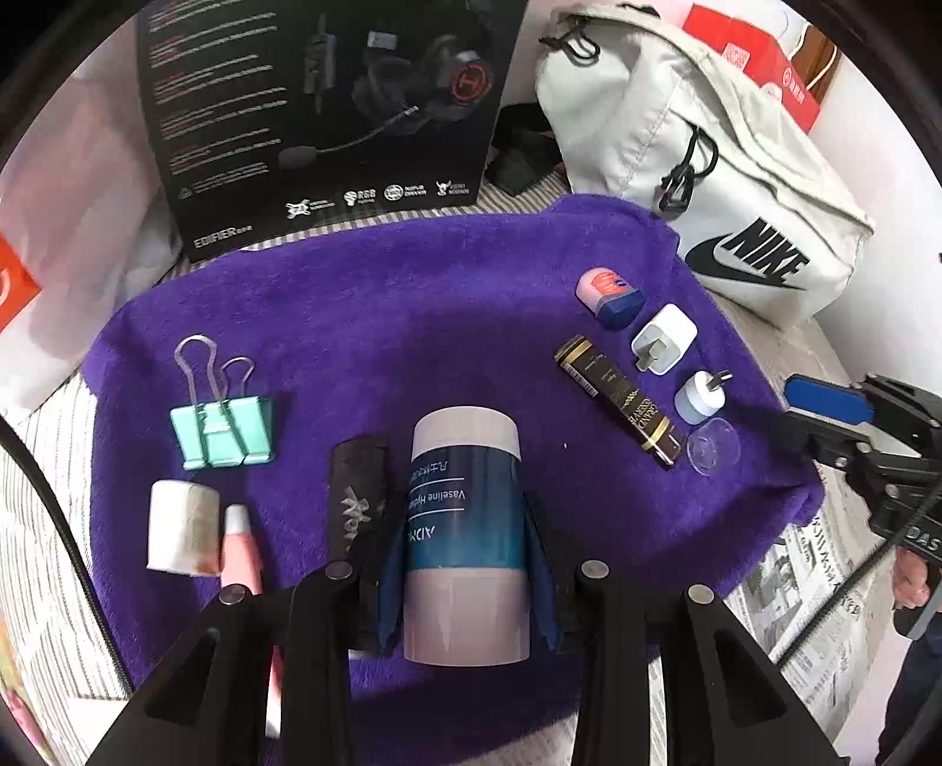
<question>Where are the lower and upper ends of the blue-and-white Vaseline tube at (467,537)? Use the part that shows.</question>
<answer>(467,666) and (467,406)</answer>
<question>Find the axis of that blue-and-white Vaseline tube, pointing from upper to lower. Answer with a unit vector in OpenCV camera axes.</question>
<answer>[0.01, 0.87, -0.50]</answer>
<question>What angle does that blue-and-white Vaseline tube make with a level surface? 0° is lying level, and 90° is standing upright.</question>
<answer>1 degree</answer>
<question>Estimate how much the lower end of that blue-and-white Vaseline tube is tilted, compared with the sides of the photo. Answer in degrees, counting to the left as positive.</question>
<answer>0</answer>
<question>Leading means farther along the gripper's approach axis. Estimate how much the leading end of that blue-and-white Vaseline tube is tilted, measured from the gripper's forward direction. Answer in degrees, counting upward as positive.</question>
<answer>49</answer>
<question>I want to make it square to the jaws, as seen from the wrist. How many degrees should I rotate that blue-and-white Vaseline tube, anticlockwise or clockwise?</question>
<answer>0 degrees</answer>
